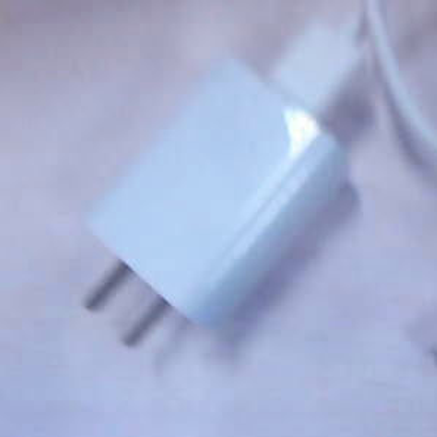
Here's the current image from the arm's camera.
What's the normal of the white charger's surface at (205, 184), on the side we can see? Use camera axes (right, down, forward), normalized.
x=-0.26, y=-0.29, z=-0.92
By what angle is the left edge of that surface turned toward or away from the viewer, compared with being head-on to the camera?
17 degrees away
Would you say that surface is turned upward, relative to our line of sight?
Yes
